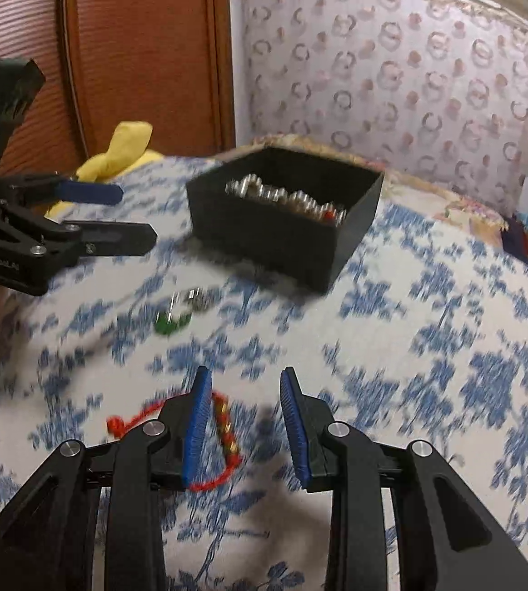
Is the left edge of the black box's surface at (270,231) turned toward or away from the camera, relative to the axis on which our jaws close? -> away
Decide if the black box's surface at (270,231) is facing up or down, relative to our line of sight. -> down
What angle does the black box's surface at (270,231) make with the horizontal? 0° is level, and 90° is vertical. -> 89°
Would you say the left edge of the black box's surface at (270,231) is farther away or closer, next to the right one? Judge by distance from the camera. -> farther away
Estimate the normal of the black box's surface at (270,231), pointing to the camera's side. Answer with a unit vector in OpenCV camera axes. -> x=-0.56, y=0.60, z=-0.57
